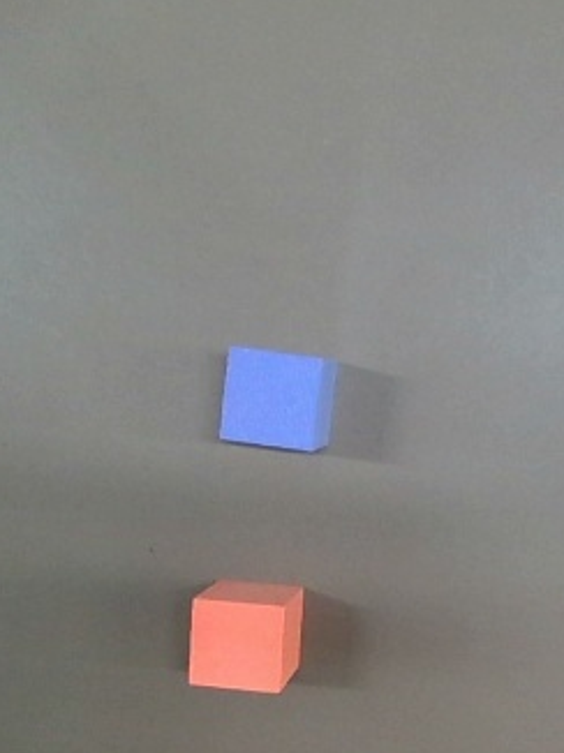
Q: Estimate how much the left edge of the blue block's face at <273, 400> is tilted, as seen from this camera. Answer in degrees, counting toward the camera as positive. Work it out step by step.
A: Normal (right, down, forward): [-0.26, 0.03, -0.96]
Result: -16
